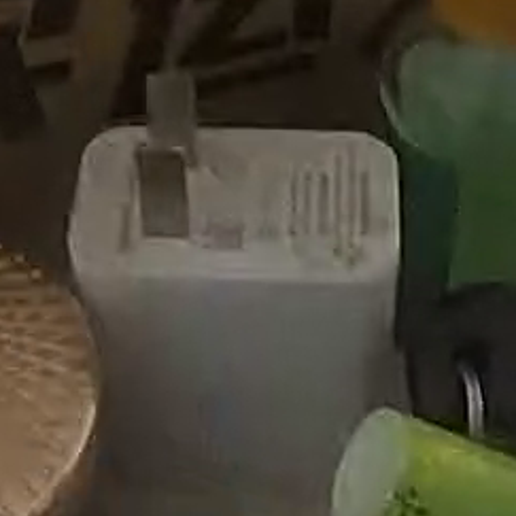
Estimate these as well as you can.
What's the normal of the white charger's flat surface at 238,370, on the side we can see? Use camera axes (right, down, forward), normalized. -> x=-0.03, y=0.72, z=-0.70
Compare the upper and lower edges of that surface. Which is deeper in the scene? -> lower
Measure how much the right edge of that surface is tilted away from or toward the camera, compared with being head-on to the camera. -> toward by 2 degrees
